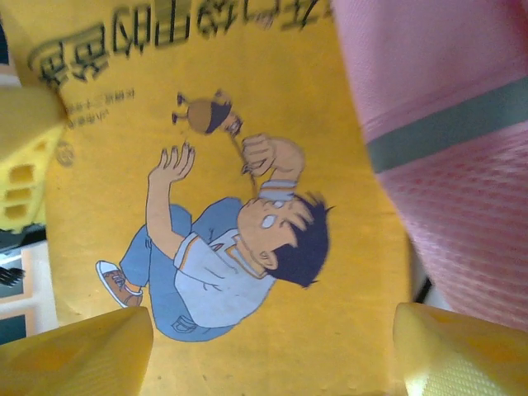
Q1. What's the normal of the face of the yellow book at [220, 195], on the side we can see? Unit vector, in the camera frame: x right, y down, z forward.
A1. x=-0.07, y=0.10, z=-0.99

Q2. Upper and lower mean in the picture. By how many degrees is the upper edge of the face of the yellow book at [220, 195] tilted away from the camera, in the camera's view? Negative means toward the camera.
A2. -5

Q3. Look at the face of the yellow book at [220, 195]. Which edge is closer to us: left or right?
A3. right

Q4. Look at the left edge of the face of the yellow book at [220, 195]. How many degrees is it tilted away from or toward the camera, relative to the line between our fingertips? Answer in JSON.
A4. {"direction": "away", "degrees": 4}

